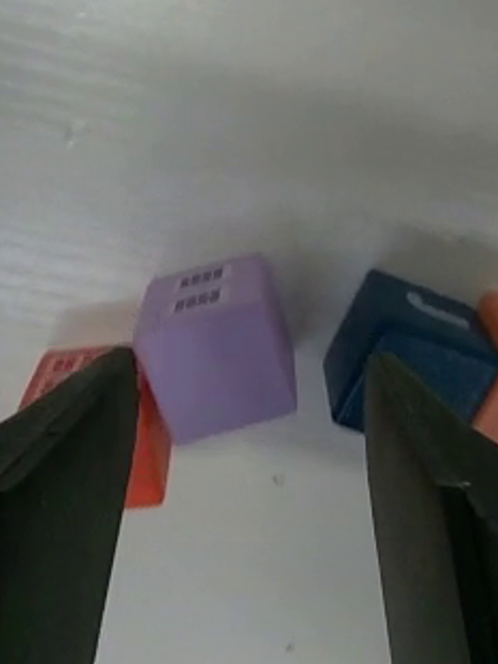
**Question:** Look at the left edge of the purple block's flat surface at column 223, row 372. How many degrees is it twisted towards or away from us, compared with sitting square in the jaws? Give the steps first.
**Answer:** Normal (right, down, forward): [-0.02, 0.44, -0.90]
Line between the fingertips: [1.00, 0.01, -0.04]
Result: Towards us by 1°

